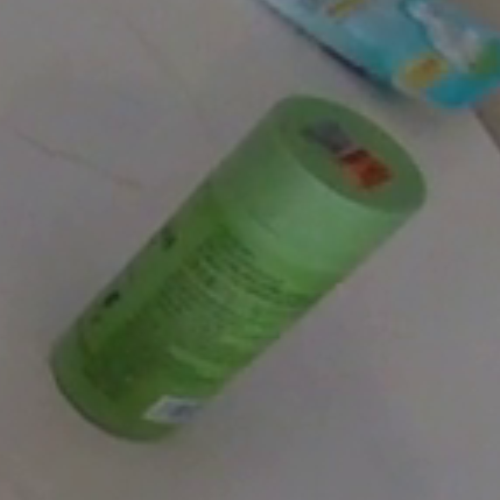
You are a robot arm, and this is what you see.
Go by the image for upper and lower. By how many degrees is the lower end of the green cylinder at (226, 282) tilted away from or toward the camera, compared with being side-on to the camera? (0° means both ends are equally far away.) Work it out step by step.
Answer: Ends: lower (89, 419); upper (381, 127)
Axis, upper to lower (right, down, forward): (-0.59, 0.68, 0.44)
Result: away by 27 deg
